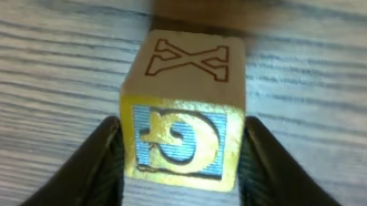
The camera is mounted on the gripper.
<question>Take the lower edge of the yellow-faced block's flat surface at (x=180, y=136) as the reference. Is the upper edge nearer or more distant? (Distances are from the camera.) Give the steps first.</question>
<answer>Normal (right, down, forward): x=-0.12, y=0.60, z=-0.79
Result: nearer</answer>
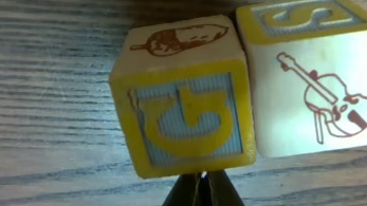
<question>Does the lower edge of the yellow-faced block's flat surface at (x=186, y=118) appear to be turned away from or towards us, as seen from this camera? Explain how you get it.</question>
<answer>Normal (right, down, forward): x=-0.03, y=0.49, z=-0.87
Result: away from us</answer>
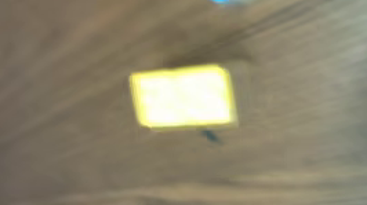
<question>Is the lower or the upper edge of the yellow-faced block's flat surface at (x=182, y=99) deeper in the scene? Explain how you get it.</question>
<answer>Normal (right, down, forward): x=-0.59, y=0.20, z=-0.78
Result: the lower edge</answer>
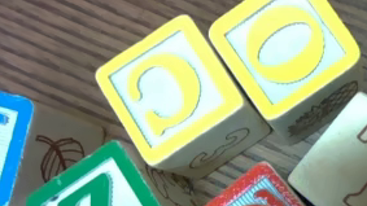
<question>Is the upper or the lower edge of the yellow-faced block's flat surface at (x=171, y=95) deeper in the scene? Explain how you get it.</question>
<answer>Normal (right, down, forward): x=-0.39, y=-0.27, z=-0.88
Result: the upper edge</answer>
